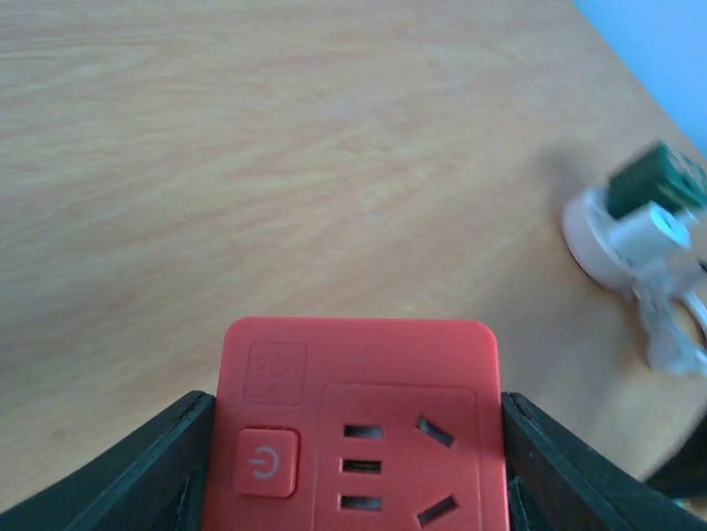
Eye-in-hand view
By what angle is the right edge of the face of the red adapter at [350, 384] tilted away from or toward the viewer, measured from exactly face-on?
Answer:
6 degrees toward the viewer
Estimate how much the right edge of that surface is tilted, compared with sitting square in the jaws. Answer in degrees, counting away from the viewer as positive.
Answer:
-6
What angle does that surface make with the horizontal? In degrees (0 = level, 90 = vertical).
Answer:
30 degrees
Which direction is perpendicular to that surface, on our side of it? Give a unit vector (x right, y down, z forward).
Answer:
x=-0.10, y=-0.36, z=-0.93
